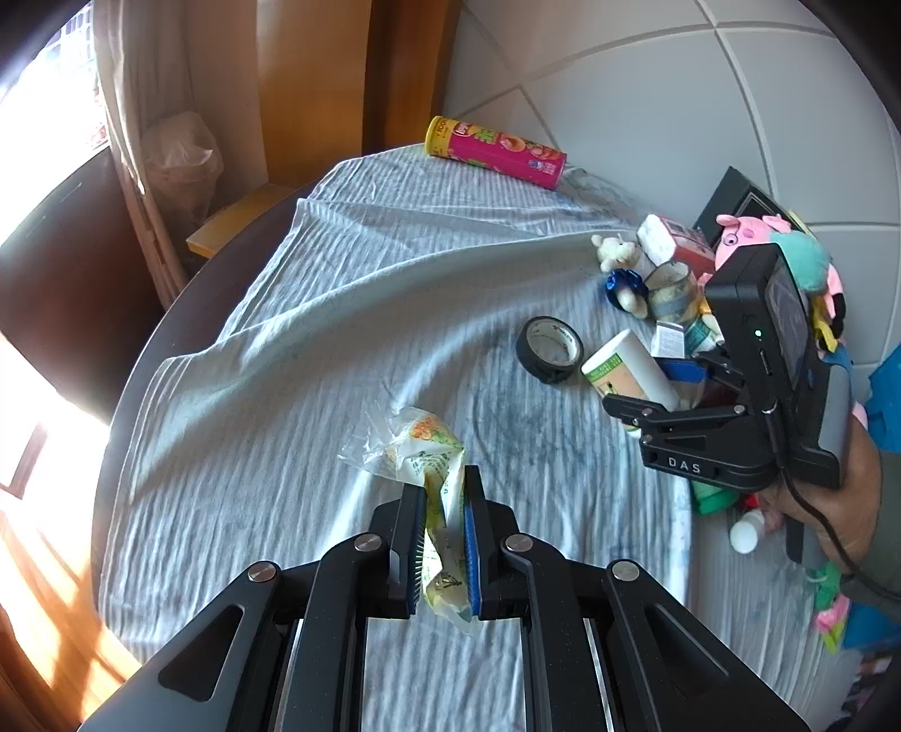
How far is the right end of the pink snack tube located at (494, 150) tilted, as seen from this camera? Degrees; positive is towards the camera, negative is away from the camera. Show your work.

Ends: right (561, 172); left (426, 134)
Axis, left to right (right, down, forward): x=0.95, y=0.31, z=-0.02
Result: 5

